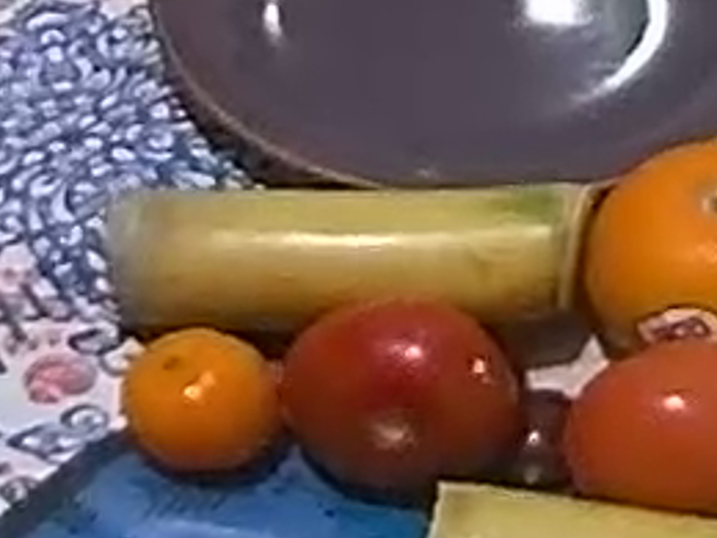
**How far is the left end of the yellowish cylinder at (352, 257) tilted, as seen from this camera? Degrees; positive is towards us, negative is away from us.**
-5

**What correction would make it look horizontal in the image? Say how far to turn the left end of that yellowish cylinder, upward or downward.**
Turn it up by 1 deg.

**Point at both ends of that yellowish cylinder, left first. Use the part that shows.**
(103, 255) and (601, 243)

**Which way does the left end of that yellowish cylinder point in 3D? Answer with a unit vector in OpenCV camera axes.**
x=-1.00, y=0.04, z=0.08

